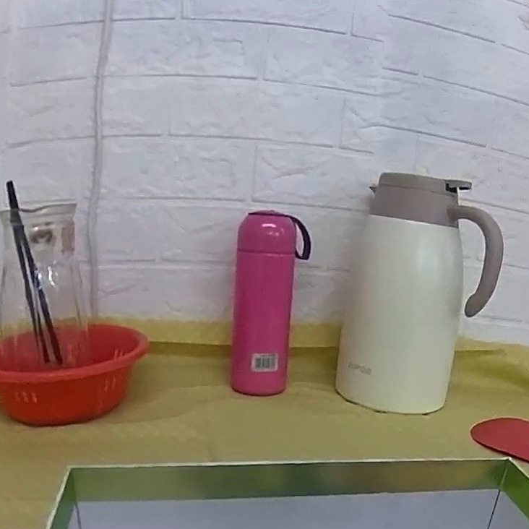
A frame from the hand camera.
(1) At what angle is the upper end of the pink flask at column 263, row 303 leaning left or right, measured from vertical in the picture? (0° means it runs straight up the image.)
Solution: 5 degrees right.
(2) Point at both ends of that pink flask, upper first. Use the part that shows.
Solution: column 271, row 211 and column 256, row 395
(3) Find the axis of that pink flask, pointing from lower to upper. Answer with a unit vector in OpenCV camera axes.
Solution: x=0.08, y=-1.00, z=-0.05
